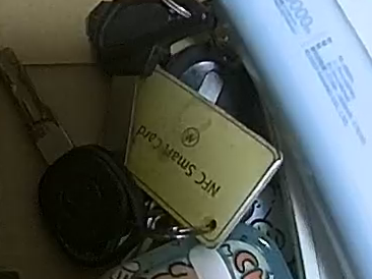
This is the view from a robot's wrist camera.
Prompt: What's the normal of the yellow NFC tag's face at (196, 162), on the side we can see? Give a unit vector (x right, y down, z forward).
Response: [-0.41, -0.06, -0.91]

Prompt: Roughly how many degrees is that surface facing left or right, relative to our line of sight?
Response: left by 23°

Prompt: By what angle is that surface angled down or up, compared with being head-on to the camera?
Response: up by 2°

